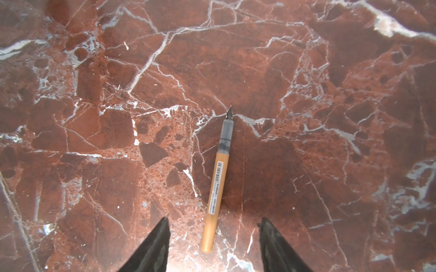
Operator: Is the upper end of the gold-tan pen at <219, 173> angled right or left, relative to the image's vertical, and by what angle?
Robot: 10 degrees right
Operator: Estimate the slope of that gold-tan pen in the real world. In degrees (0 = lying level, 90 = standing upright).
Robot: 1 degree
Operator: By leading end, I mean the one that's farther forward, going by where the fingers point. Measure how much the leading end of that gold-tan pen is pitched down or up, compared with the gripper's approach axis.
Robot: 53 degrees up
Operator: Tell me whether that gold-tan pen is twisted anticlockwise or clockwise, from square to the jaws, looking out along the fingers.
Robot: Clockwise
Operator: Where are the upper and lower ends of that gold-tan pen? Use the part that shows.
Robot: <231, 106> and <205, 252>
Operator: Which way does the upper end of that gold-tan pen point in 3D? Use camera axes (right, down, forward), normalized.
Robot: x=0.19, y=-0.96, z=0.19
